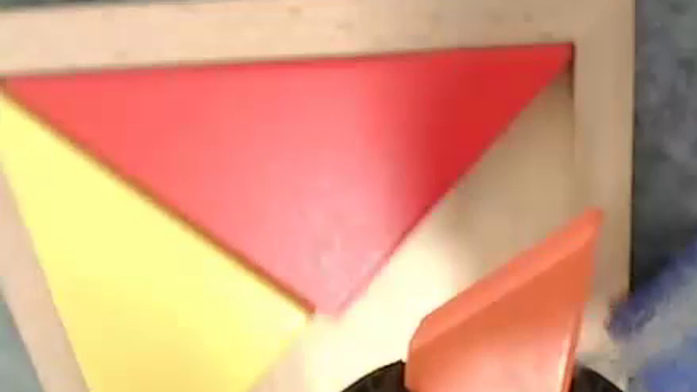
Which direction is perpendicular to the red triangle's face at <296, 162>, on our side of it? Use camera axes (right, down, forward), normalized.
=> x=-0.23, y=0.35, z=-0.91
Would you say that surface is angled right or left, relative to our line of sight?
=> Left
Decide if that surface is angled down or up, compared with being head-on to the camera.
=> Down
